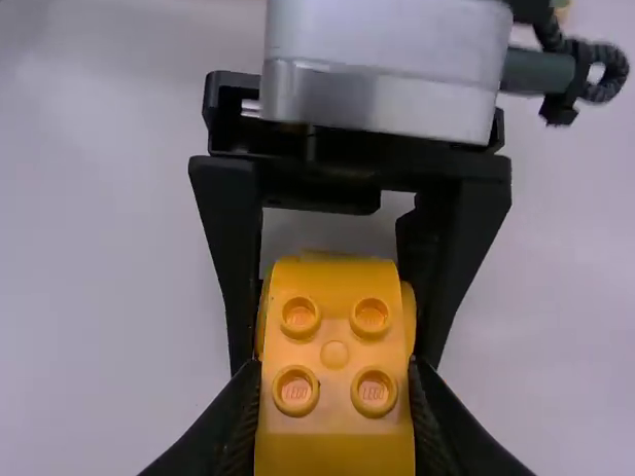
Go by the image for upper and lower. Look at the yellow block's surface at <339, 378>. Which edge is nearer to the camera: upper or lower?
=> lower
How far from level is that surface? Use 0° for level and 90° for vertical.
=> 4 degrees
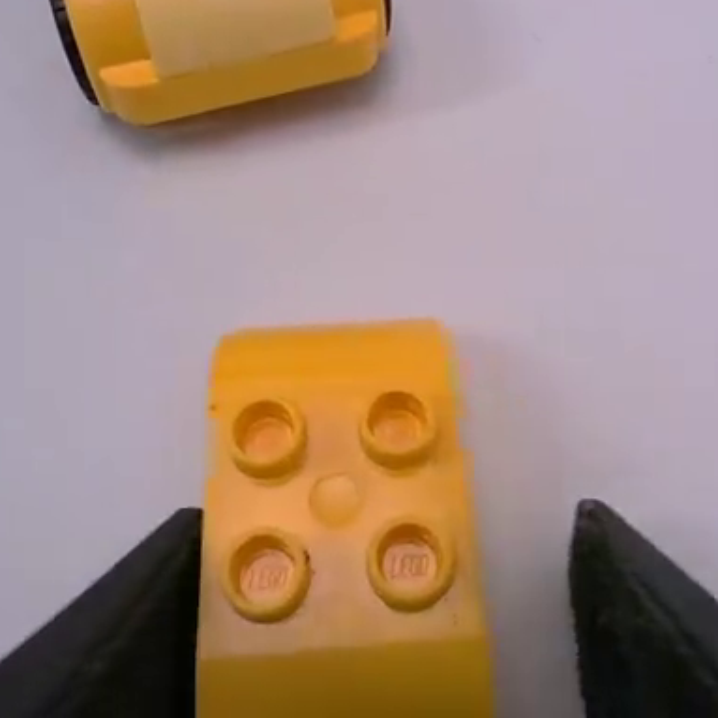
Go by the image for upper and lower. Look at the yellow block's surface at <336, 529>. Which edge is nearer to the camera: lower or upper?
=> lower
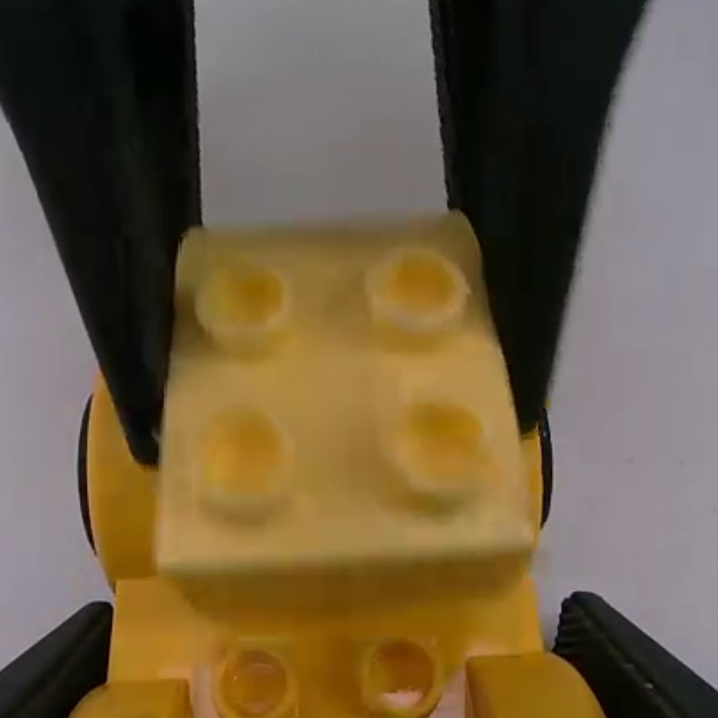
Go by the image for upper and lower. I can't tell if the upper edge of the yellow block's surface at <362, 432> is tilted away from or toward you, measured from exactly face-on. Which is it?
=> away
